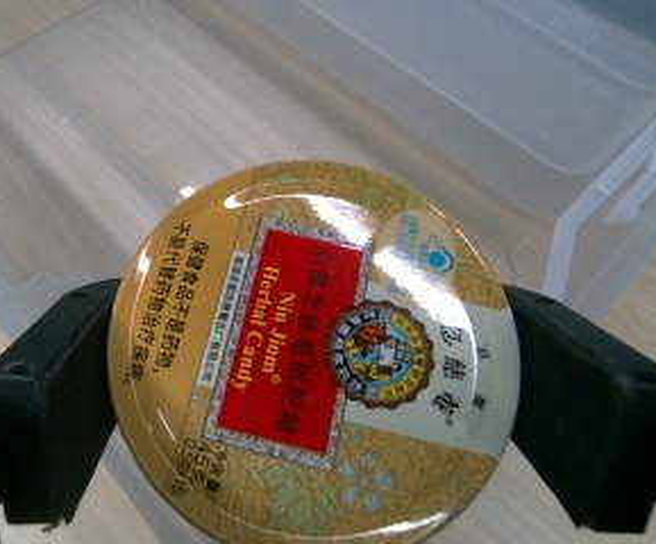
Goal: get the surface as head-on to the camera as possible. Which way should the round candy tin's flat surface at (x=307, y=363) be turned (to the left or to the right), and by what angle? Turn it 7° left.
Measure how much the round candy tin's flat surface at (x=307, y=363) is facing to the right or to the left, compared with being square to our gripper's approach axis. 0°.
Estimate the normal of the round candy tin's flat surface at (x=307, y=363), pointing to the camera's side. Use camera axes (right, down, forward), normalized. [0.16, -0.31, -0.94]
